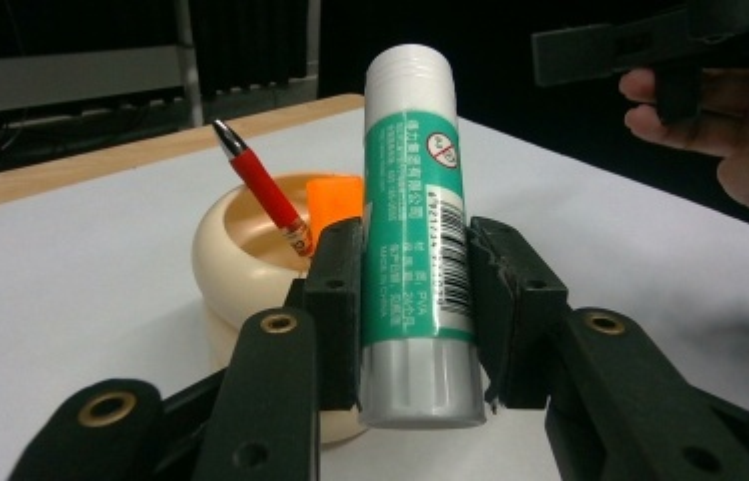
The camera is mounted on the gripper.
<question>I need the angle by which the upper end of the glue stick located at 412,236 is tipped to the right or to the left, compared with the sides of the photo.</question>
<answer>2° to the left</answer>
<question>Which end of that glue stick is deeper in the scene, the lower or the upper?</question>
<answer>the upper end</answer>
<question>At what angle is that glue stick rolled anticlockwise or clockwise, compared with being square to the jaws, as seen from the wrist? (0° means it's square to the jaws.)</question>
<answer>0°</answer>
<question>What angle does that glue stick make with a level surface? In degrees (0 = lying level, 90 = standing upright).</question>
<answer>27°</answer>
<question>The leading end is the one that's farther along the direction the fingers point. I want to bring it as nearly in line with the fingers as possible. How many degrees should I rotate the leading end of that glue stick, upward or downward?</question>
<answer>turn it 46° downward</answer>
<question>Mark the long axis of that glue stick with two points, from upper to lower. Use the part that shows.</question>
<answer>404,44 and 419,427</answer>
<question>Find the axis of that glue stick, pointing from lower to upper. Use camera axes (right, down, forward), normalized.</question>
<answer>[0.01, -0.89, 0.45]</answer>
